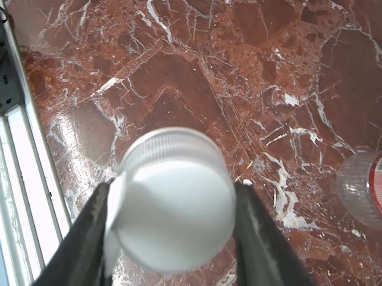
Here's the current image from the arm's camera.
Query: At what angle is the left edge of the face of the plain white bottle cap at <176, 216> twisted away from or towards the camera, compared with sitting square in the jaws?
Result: 3° towards the camera
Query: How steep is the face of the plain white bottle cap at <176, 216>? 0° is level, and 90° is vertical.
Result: 33°
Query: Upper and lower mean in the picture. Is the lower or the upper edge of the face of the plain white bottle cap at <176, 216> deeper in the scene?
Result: the lower edge
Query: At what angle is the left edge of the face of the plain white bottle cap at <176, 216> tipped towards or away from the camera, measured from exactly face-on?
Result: 5° towards the camera
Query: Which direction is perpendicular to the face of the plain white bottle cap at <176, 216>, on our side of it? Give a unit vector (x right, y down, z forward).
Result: [0.11, 0.45, -0.89]
